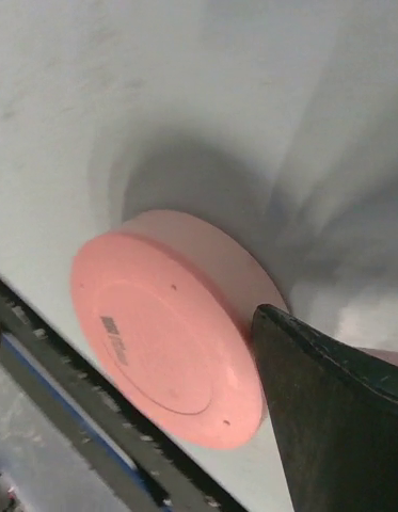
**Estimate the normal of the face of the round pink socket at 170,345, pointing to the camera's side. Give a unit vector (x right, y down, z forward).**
x=-0.58, y=0.43, z=-0.69

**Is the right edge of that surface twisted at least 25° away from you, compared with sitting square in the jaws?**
no

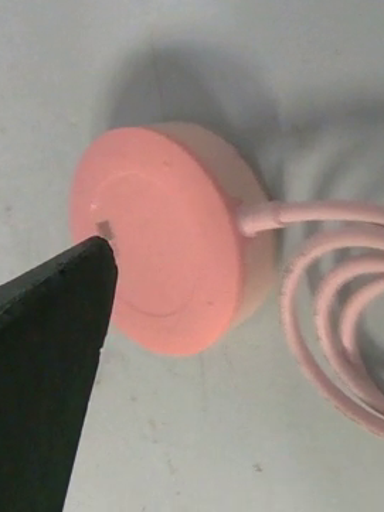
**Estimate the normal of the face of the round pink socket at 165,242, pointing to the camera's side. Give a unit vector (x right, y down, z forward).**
x=-0.65, y=0.30, z=-0.70

